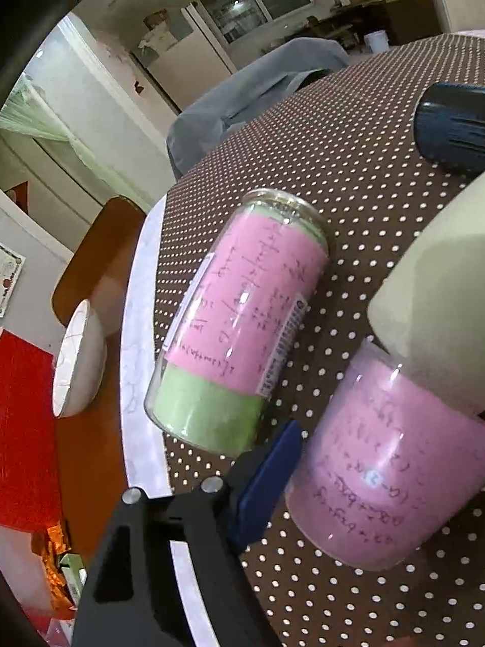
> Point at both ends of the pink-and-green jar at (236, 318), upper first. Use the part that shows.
(297, 196) and (194, 447)
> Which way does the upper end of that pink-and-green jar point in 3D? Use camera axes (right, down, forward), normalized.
x=0.39, y=-0.92, z=0.12
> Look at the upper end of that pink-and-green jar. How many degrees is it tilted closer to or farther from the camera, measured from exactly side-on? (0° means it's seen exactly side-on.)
Farther from the camera by 8°.
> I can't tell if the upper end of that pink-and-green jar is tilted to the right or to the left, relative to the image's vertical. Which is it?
To the right.
